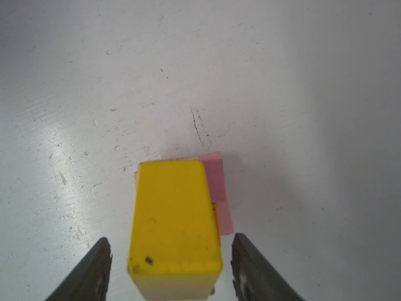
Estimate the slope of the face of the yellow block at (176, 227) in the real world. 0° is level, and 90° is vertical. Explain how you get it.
Normal (right, down, forward): (0.21, -0.61, -0.76)
Up: (0.20, -0.01, -0.98)
Result: 37 degrees.

